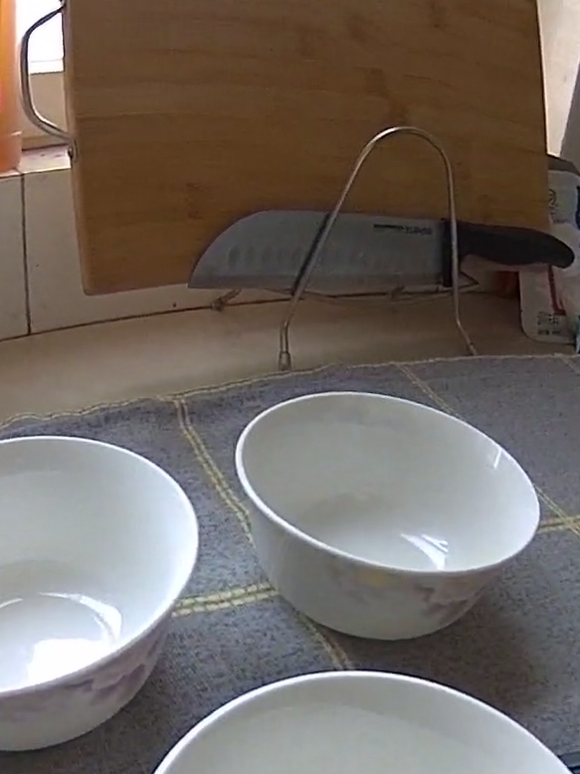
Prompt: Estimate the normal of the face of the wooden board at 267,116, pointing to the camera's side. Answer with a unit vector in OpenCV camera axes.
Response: (0.54, 0.13, -0.83)

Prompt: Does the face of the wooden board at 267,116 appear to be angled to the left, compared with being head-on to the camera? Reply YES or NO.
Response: NO

